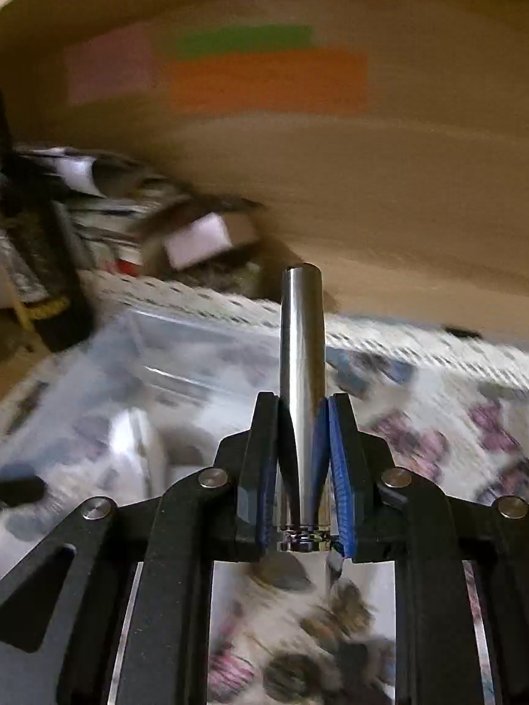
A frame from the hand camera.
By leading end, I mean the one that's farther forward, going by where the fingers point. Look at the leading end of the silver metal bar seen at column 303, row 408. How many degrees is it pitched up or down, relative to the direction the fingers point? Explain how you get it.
Ends: upper column 298, row 264; lower column 308, row 551
Axis, lower to upper (right, down, forward): [0.02, -0.87, 0.50]
Fingers: [0.08, -0.35, 0.93]
Result: 40° up.

